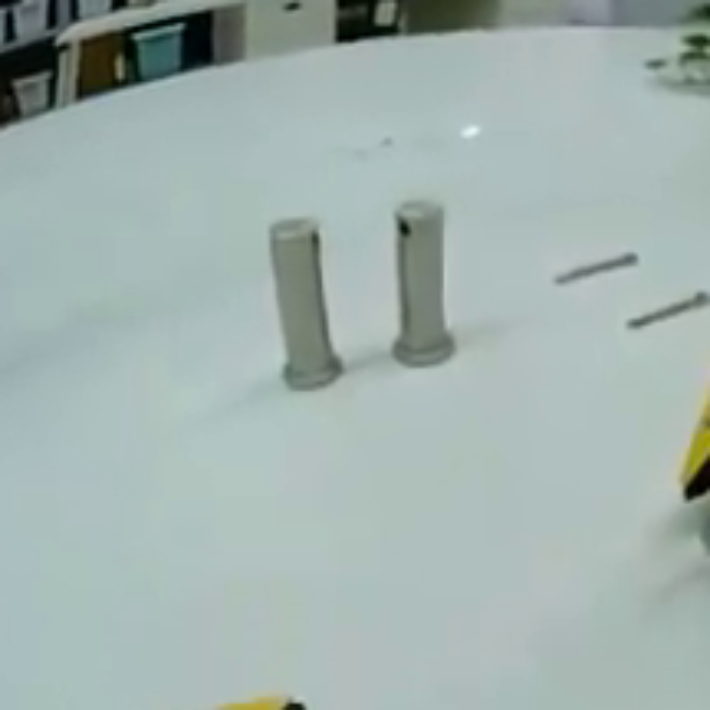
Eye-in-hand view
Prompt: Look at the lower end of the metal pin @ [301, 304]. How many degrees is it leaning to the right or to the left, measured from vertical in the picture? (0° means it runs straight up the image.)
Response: 8° to the right

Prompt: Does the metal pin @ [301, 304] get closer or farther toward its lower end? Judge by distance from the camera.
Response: Farther

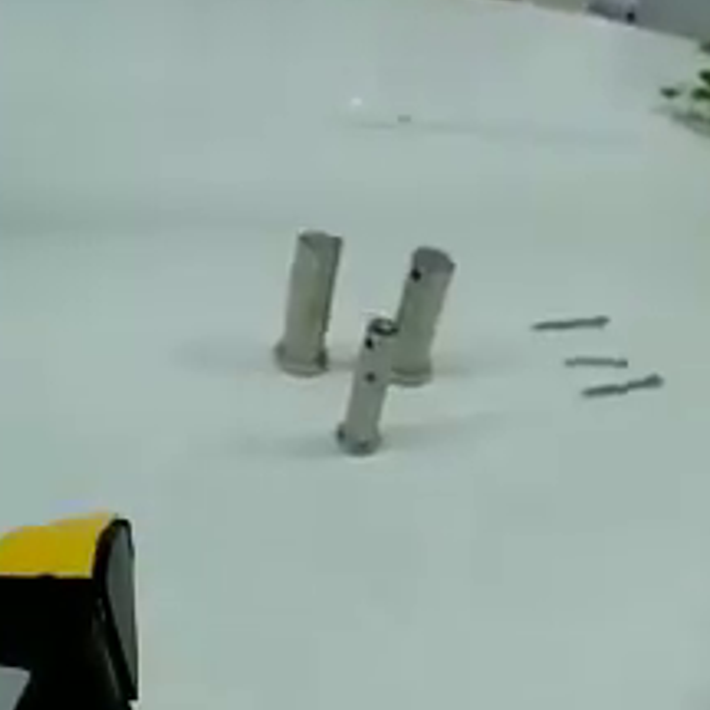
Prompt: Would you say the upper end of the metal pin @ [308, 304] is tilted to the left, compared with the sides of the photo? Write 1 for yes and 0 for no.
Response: 0

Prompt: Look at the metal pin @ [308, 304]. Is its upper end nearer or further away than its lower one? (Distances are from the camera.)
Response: Nearer

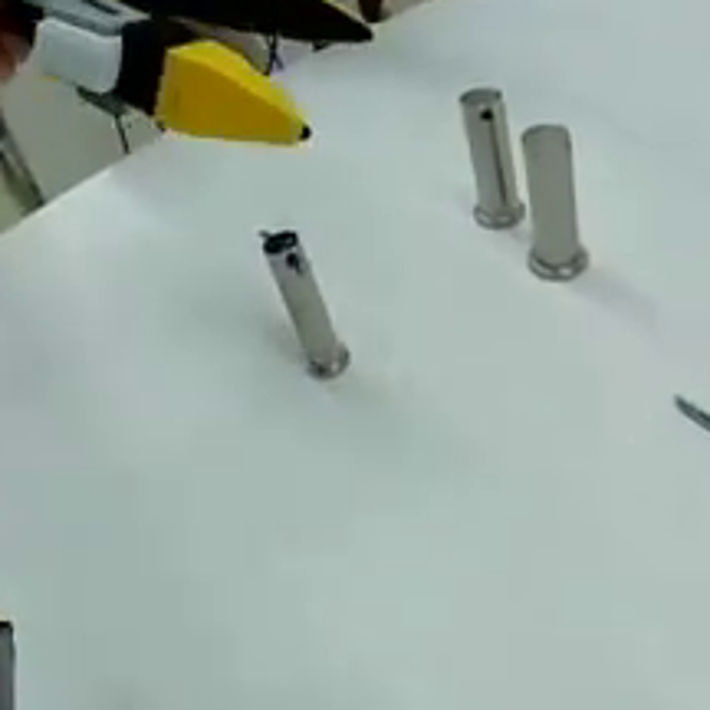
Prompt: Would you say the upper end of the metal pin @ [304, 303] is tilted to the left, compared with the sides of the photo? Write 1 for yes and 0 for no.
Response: 1

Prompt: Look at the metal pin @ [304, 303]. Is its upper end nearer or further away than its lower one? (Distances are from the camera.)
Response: Nearer

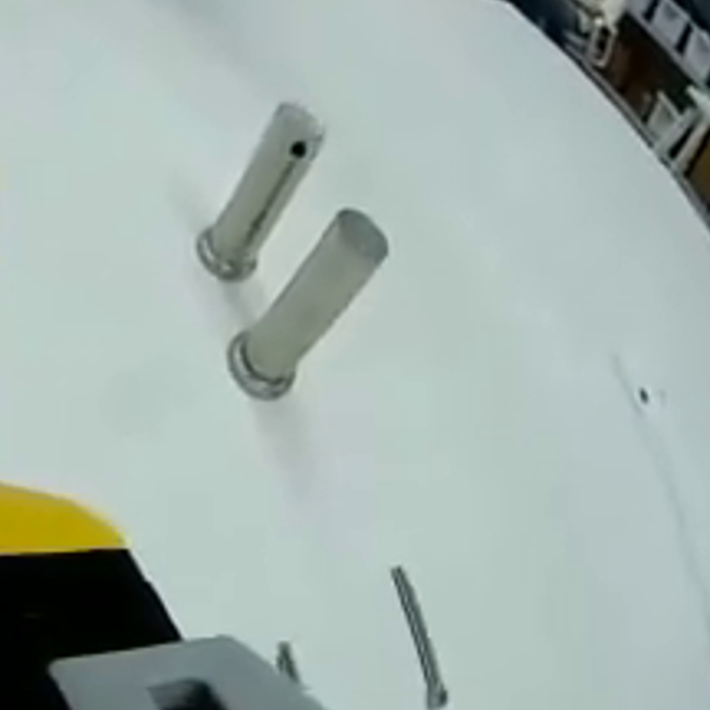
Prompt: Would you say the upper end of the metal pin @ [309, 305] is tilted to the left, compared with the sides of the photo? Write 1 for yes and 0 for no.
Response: 0

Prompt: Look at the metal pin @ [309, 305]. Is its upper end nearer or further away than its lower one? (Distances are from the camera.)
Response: Nearer

